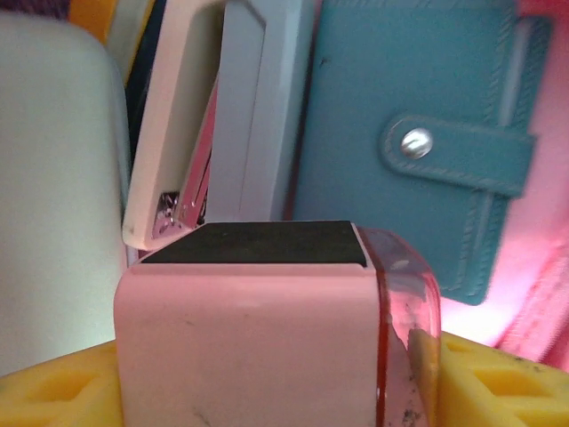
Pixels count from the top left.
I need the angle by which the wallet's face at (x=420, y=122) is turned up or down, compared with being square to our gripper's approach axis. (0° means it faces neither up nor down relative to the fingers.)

21 deg up

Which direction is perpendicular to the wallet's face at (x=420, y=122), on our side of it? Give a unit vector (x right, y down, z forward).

[-0.33, 0.06, -0.94]

